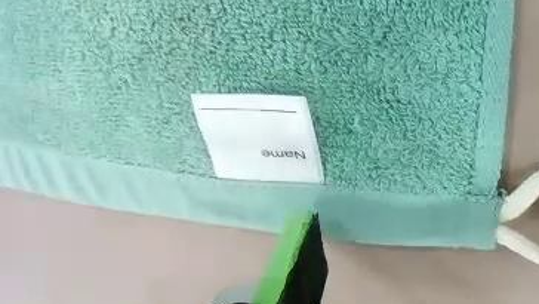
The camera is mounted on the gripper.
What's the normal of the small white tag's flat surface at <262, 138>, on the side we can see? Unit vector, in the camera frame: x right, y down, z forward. x=-0.28, y=0.39, z=-0.88
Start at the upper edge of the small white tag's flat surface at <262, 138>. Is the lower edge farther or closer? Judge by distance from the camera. farther
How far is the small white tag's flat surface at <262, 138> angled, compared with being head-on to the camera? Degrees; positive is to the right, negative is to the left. -18
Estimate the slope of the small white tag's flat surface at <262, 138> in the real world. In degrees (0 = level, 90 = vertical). 0°
